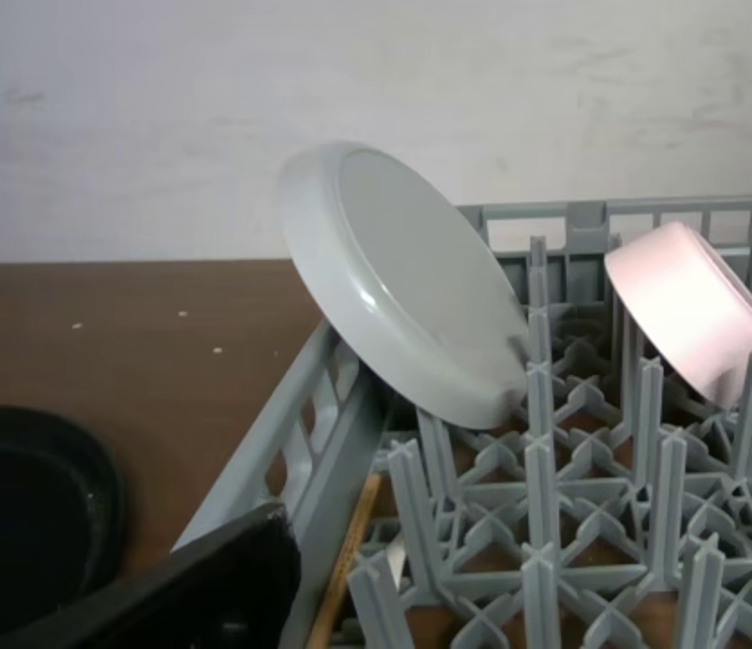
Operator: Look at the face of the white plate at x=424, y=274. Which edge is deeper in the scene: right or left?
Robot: right
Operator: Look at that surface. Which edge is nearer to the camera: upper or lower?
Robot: lower
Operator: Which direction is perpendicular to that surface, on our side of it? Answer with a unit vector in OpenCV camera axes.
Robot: [0.70, -0.49, -0.51]
